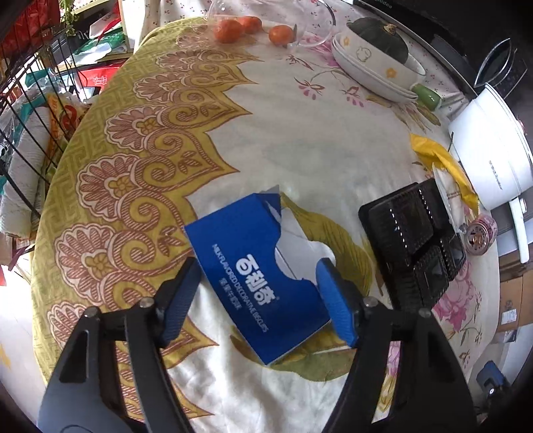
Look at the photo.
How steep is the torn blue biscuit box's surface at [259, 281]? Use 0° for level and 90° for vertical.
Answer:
5 degrees
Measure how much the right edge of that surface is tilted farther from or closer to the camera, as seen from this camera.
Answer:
farther by 6 degrees
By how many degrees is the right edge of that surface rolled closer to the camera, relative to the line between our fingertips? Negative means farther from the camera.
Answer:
-4
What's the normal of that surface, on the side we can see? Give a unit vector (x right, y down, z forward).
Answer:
(0.13, -0.29, -0.95)
